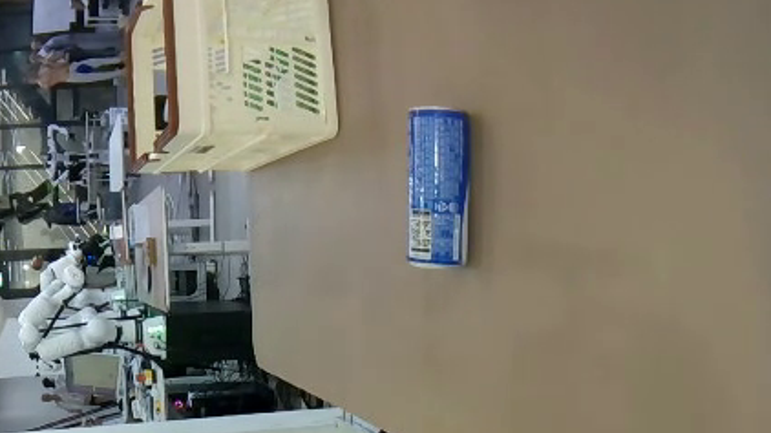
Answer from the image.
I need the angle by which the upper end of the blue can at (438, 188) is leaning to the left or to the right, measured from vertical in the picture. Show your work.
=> Ends: upper (440, 109); lower (433, 267)
Result: 3° right.
